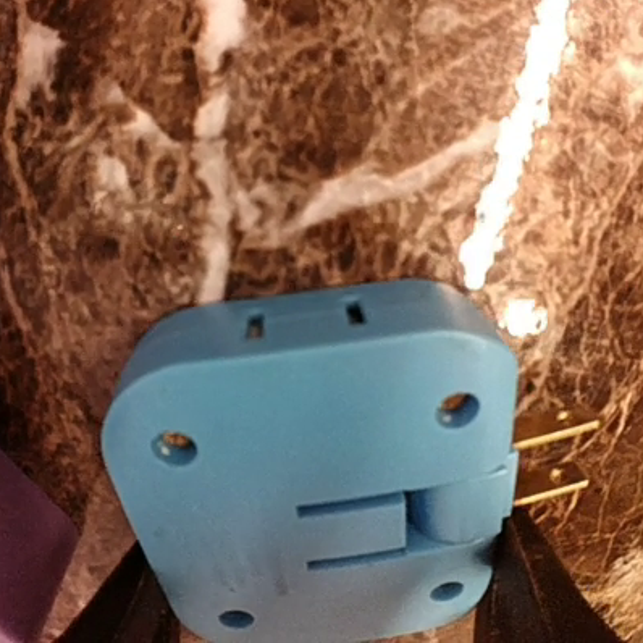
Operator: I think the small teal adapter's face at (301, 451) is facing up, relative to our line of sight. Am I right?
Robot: Nope
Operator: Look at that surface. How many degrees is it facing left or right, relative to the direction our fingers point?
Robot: 3° right
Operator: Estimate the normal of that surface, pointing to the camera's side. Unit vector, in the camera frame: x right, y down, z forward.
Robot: [0.10, 0.44, -0.89]
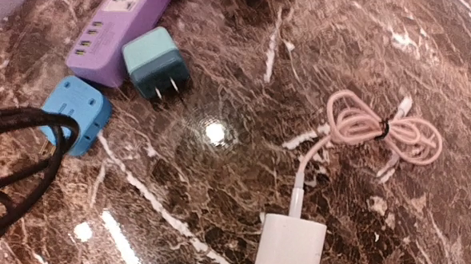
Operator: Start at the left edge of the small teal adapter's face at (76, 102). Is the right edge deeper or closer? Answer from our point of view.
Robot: Closer
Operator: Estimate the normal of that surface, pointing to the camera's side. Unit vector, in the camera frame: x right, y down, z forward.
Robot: [-0.09, -0.36, -0.93]
